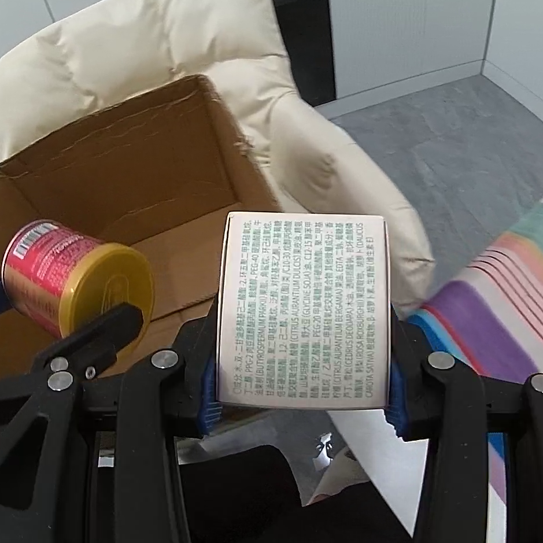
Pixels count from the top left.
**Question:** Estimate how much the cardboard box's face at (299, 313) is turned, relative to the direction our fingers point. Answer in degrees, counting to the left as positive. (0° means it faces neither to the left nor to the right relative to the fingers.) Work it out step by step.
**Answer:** Normal (right, down, forward): [-0.12, -0.10, -0.99]
Fingers: [0.07, -0.44, 0.89]
Result: 4

